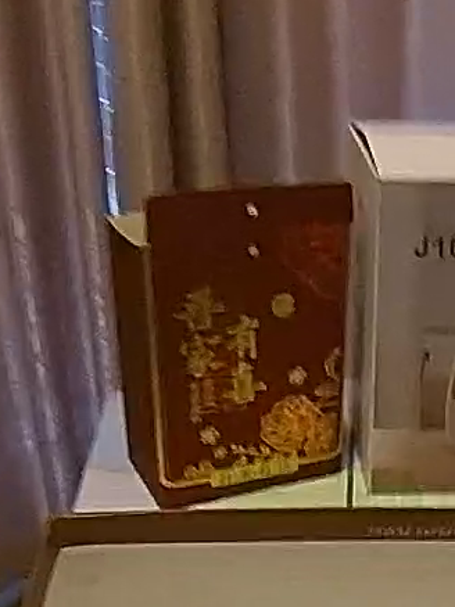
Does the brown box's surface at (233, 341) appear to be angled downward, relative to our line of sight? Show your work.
Normal (right, down, forward): [0.26, 0.30, -0.92]
Result: yes

